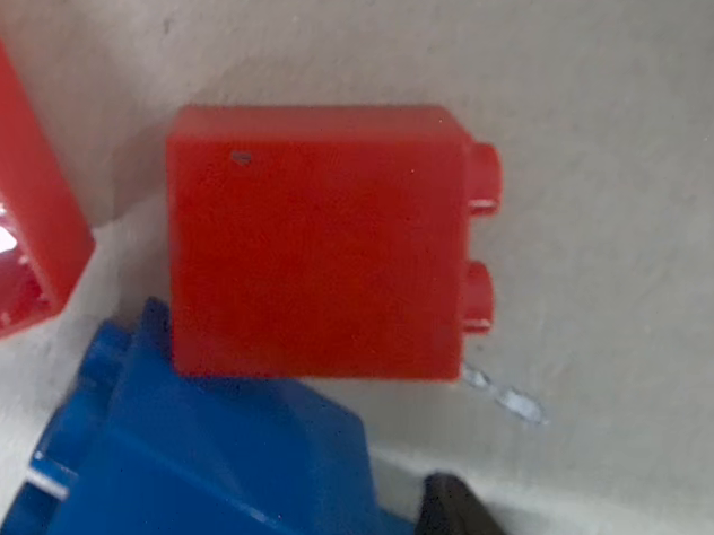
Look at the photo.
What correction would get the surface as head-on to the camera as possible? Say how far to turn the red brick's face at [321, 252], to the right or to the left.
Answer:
Turn it 6 deg left.
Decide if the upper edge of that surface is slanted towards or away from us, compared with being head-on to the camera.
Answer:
Towards.
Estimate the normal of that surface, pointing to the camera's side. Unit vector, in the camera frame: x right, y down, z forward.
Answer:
[0.13, 0.39, -0.91]
